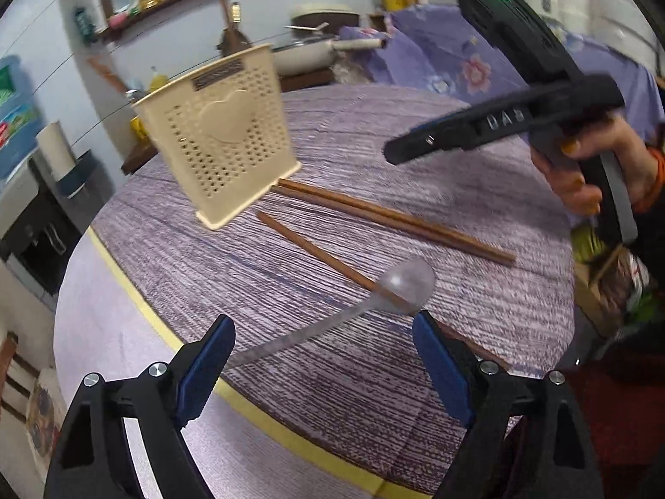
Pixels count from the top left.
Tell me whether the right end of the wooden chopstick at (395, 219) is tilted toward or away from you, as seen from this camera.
toward me

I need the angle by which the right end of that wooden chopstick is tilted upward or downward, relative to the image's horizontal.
downward by 18 deg

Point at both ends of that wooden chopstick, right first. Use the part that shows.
(514, 262) and (272, 183)

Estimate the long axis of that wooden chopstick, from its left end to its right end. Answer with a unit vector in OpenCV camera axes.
[0.81, 0.34, -0.47]

